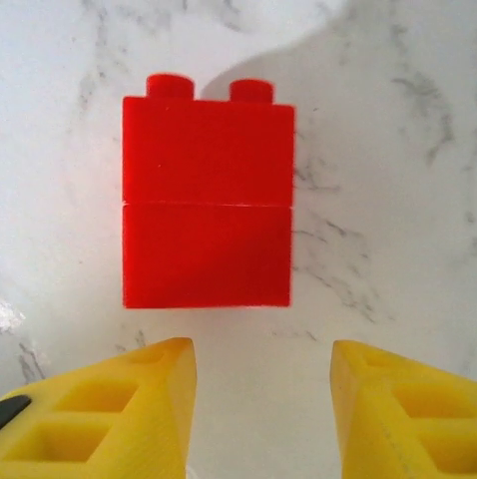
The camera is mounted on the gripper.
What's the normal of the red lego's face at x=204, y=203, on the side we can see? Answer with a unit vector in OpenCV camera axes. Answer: (0.09, 0.08, -0.99)
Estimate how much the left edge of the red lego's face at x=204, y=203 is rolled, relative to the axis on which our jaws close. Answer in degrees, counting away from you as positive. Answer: -9
